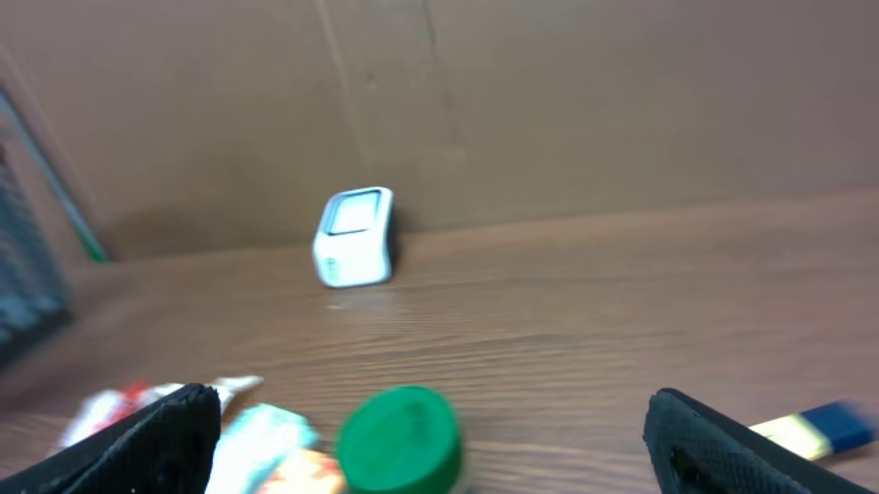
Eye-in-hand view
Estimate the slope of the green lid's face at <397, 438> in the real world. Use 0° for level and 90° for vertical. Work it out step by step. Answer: Normal (right, down, forward): [-0.20, -0.86, -0.47]
Up: [-0.22, -0.88, -0.42]
Result: 3°
